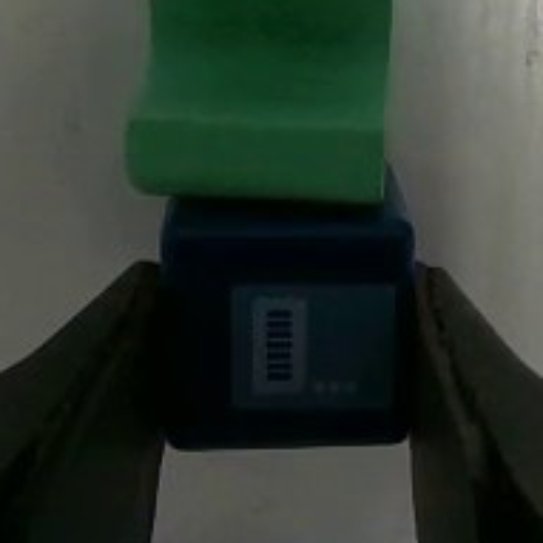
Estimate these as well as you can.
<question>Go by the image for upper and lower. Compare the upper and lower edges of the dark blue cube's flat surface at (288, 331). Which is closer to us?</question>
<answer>The upper edge.</answer>
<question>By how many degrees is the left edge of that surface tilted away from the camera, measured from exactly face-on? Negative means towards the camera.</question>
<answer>1</answer>
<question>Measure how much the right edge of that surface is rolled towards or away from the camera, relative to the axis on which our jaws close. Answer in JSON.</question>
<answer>{"direction": "away", "degrees": 2}</answer>
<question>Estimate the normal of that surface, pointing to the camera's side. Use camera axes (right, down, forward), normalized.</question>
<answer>x=-0.03, y=0.28, z=-0.96</answer>
